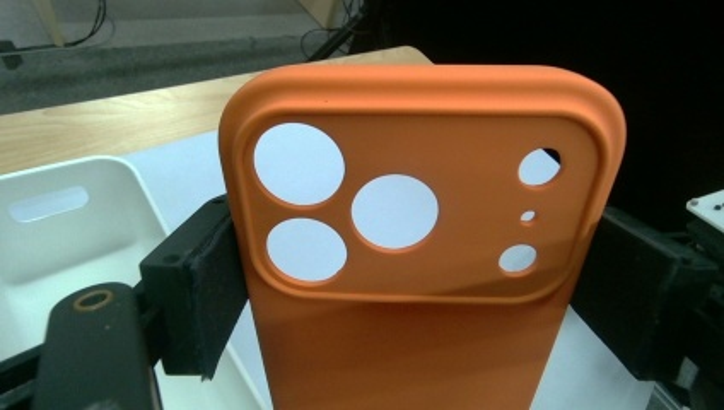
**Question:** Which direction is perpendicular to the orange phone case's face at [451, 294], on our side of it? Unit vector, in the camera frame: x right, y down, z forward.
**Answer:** (-0.03, 0.44, -0.90)

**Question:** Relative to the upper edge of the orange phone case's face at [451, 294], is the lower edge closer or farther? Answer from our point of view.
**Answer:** farther

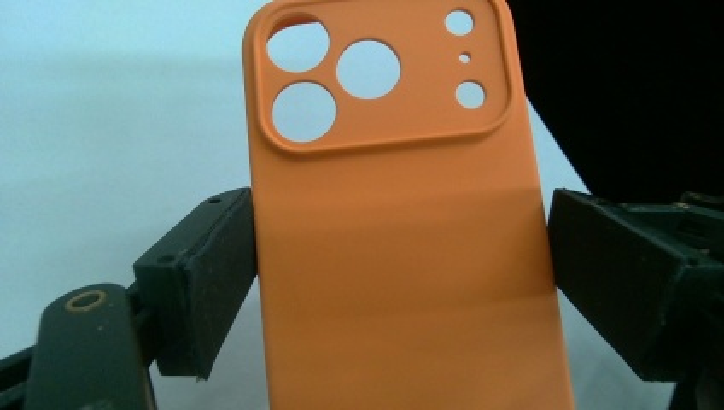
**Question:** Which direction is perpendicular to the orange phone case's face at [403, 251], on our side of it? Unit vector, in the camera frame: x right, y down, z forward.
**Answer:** (-0.01, -0.10, -0.99)

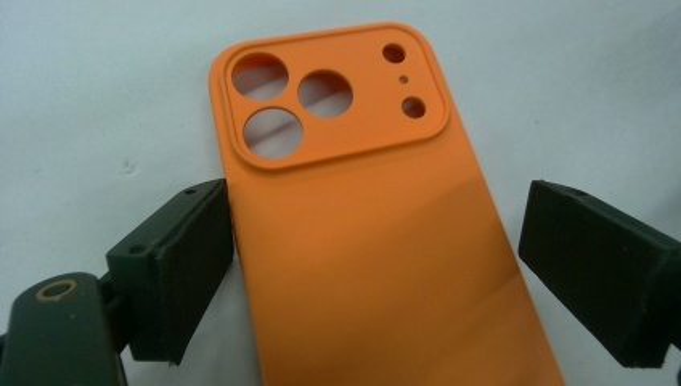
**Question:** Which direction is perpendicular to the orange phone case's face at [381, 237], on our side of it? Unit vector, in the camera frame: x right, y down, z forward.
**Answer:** (0.10, -0.27, -0.96)

